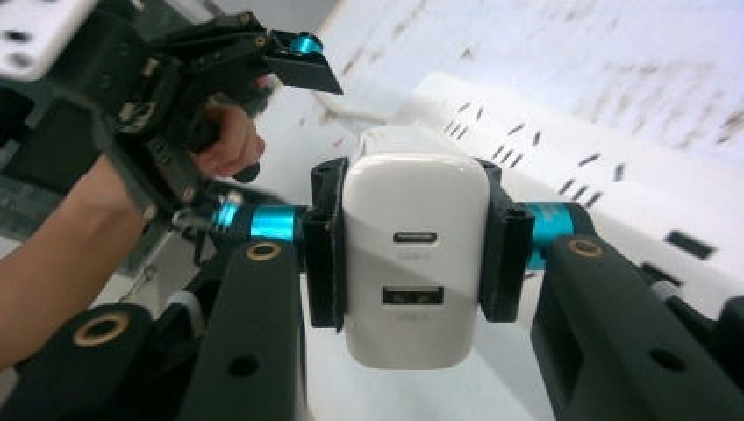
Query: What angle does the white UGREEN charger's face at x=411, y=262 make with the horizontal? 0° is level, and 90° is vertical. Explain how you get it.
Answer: Normal (right, down, forward): [-0.02, 0.28, -0.96]
Up: [-0.64, -0.46, -0.62]
Result: 61°
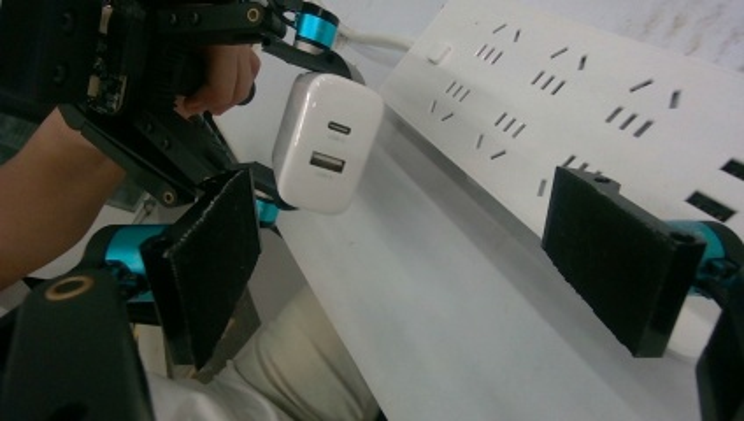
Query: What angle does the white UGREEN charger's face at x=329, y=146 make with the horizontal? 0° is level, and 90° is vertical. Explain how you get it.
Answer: Normal (right, down, forward): [0.15, 0.38, -0.91]
Up: [-0.63, -0.34, -0.70]
Result: 65°
